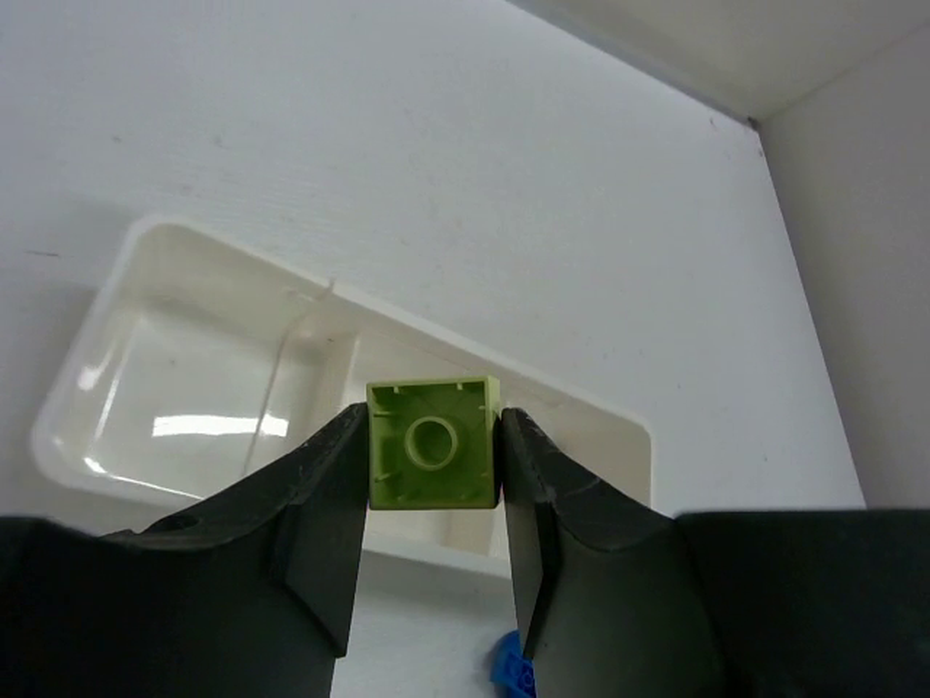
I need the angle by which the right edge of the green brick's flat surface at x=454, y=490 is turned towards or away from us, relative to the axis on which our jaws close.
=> 6° towards us
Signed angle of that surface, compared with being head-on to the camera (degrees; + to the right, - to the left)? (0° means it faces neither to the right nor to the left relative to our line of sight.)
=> -8
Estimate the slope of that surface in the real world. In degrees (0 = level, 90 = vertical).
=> 41°
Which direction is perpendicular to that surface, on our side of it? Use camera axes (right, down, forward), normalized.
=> [-0.12, -0.27, -0.96]
